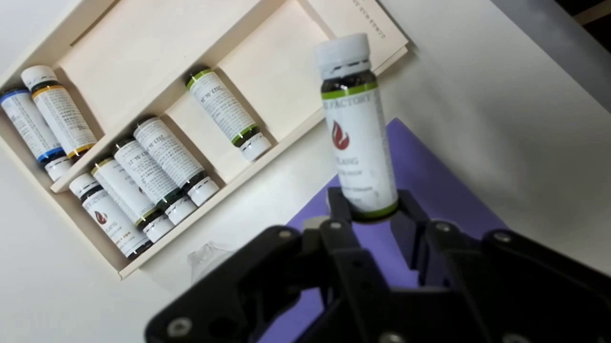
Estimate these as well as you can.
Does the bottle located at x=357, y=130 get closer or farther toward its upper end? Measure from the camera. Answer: Closer
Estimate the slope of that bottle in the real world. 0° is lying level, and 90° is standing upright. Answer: 7 degrees
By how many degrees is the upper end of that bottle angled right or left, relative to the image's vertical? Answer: Left by 11 degrees
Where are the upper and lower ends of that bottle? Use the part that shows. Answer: x=339, y=37 and x=374, y=219
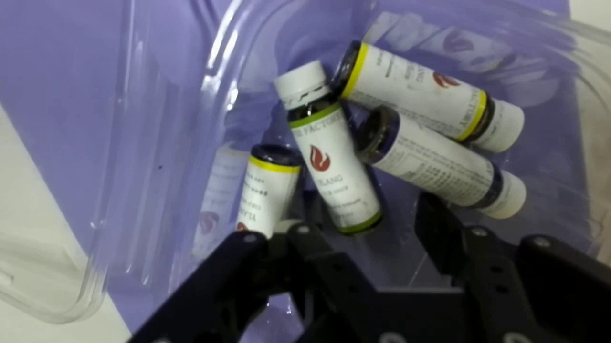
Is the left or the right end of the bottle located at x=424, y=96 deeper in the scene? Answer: The right end
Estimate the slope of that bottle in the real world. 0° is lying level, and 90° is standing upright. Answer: 1 degree
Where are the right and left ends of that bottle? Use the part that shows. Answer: x=519, y=136 and x=340, y=60
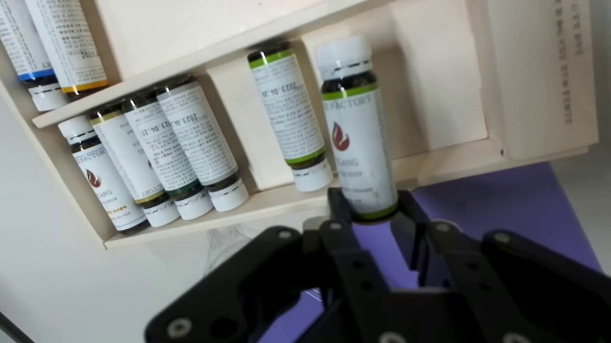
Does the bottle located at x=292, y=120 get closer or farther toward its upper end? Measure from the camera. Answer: Closer
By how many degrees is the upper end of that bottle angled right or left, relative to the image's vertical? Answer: Left by 18 degrees
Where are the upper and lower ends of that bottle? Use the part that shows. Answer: x=268, y=46 and x=314, y=190
